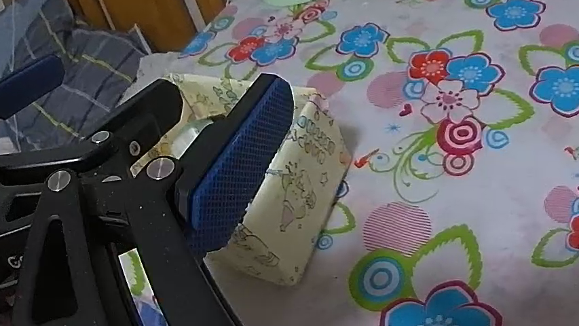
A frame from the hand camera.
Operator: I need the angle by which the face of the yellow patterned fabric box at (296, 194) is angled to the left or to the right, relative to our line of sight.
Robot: 59 degrees to the right
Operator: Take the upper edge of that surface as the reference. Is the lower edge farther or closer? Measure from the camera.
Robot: Farther
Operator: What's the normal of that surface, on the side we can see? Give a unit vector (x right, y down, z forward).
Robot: [0.84, 0.09, -0.53]
